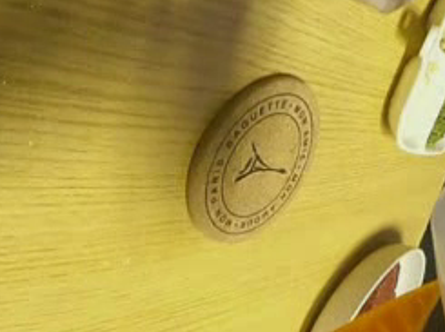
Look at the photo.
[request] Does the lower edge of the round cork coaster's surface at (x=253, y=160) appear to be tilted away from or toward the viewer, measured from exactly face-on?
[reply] away from the viewer
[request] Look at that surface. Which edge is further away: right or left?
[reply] the right edge
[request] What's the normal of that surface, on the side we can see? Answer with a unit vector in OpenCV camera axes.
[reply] [0.72, 0.39, -0.57]
